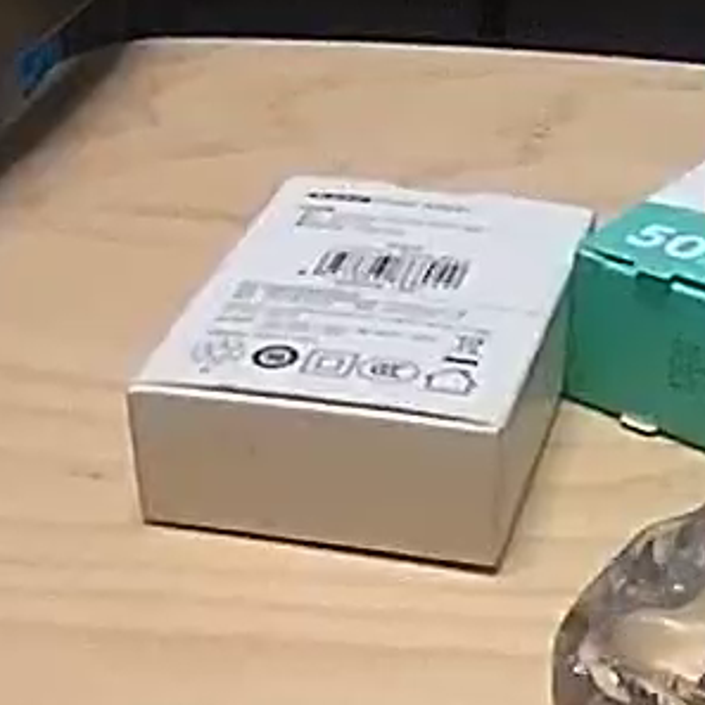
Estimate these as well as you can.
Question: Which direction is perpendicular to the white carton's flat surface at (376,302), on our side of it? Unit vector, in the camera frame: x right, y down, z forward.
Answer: [-0.02, -0.86, -0.50]

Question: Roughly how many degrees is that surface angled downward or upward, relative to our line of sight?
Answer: Up by 61°.

